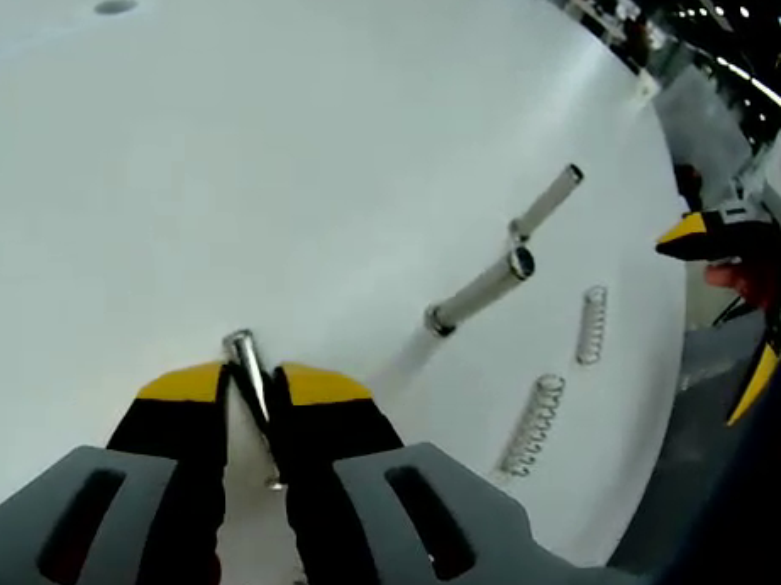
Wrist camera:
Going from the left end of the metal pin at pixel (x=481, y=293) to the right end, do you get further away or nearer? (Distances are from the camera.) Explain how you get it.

Ends: right (x=531, y=254); left (x=427, y=328)
Axis, left to right (right, down, forward): x=0.42, y=-0.37, z=-0.83
Result: Nearer.

